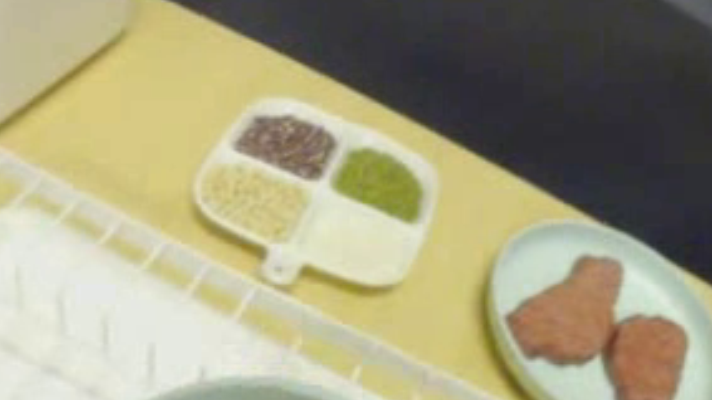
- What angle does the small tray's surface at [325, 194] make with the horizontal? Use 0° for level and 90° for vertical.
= 2 degrees.
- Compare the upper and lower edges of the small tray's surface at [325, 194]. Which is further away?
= Upper.
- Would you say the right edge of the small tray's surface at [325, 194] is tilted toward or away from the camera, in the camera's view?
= Away.
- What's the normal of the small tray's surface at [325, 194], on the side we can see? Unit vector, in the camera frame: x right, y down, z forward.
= (0.36, -0.70, -0.61)
